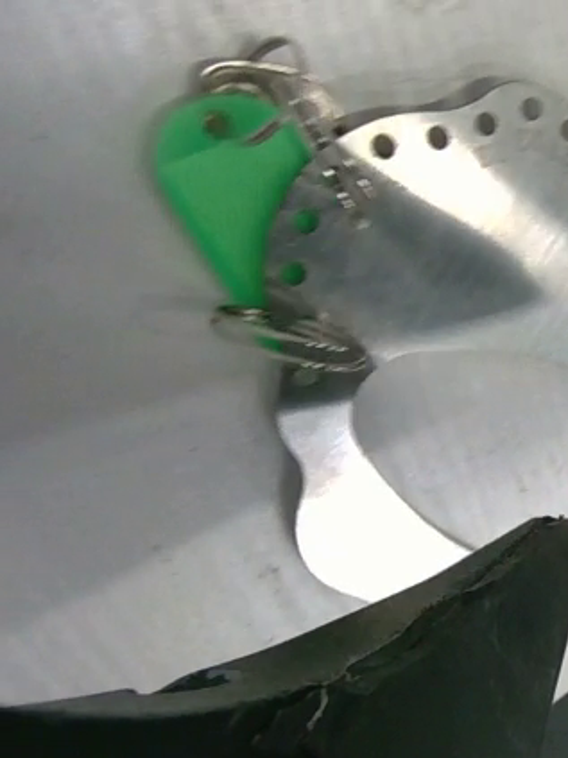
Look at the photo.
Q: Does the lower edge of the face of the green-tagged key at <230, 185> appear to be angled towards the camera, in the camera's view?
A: no
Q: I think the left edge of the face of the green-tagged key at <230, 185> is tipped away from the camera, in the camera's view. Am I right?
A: no
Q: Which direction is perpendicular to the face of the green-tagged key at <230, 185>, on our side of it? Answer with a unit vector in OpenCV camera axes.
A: x=0.34, y=0.32, z=-0.88
